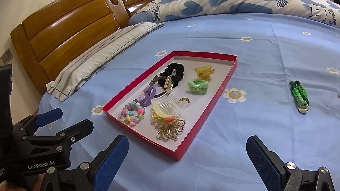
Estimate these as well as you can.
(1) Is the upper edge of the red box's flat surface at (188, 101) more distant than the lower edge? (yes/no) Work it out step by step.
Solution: Normal (right, down, forward): [-0.26, -0.75, -0.61]
Result: yes
